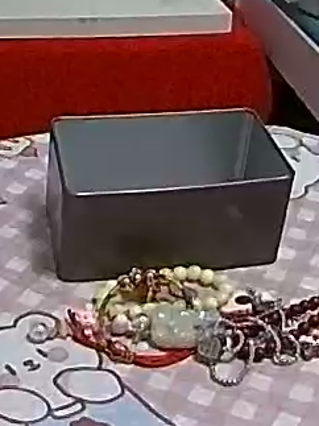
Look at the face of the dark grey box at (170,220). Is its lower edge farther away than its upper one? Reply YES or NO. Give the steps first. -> Normal (right, down, forward): x=0.22, y=0.56, z=-0.80
Result: YES
